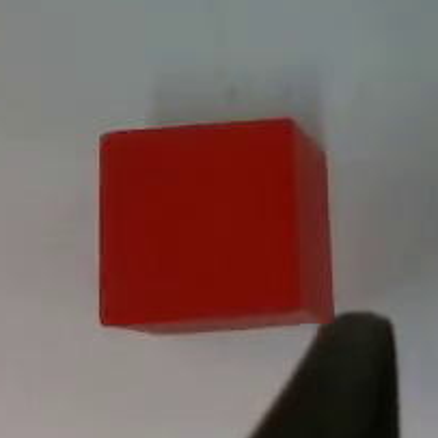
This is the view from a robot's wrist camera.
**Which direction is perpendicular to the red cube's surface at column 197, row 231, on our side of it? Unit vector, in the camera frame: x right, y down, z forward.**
[-0.26, -0.15, -0.95]

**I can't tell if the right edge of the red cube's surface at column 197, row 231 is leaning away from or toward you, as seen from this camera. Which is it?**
Toward

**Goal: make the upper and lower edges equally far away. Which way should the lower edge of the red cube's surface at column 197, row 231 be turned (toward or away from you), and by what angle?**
Turn it 8° away from me

